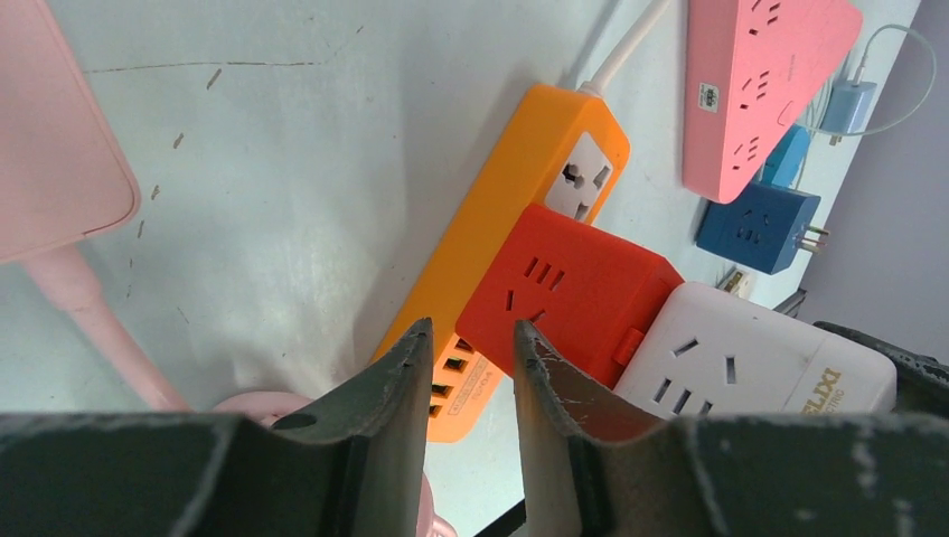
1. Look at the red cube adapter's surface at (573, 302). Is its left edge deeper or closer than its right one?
deeper
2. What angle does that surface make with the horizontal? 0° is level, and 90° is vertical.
88 degrees
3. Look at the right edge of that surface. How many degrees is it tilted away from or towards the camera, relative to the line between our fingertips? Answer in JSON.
{"direction": "towards", "degrees": 33}
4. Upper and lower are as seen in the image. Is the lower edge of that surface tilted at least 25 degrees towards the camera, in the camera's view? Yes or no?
no
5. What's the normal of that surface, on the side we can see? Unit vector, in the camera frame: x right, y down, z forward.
x=-0.56, y=-0.30, z=-0.77
